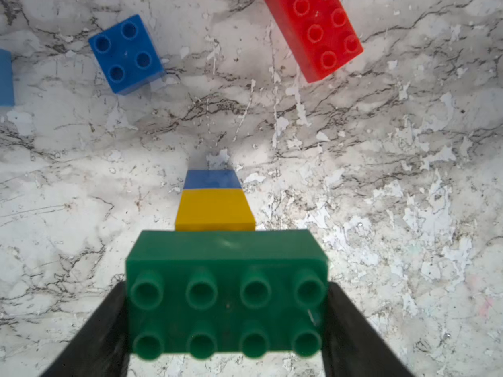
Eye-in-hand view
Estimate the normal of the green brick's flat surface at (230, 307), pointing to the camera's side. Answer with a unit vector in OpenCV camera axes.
x=0.11, y=0.28, z=-0.95
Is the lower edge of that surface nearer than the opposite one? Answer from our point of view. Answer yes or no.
No.
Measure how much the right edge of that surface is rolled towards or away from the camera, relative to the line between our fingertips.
0 degrees.
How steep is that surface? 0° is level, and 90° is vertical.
5 degrees.
